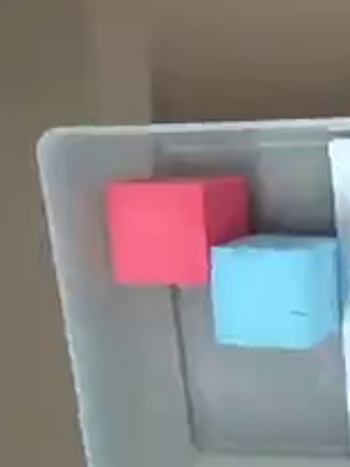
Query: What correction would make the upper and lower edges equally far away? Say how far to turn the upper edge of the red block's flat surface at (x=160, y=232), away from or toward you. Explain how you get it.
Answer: Normal (right, down, forward): x=-0.46, y=0.17, z=-0.87
Result: turn it 11 deg away from me
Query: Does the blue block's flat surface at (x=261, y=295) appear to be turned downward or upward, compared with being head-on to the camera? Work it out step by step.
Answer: Normal (right, down, forward): x=-0.45, y=0.15, z=-0.88
Result: down
